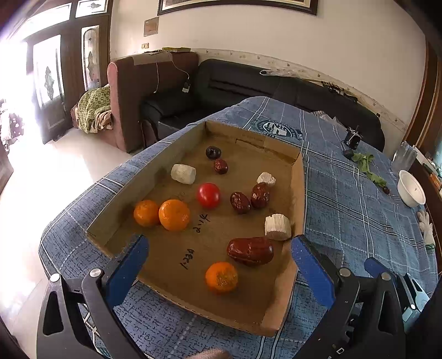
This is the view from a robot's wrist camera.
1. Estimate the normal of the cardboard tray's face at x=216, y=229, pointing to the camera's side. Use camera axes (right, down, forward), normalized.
x=0.13, y=-0.72, z=-0.68
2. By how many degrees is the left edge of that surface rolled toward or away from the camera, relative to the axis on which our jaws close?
6 degrees toward the camera
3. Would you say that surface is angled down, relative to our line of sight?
Nope
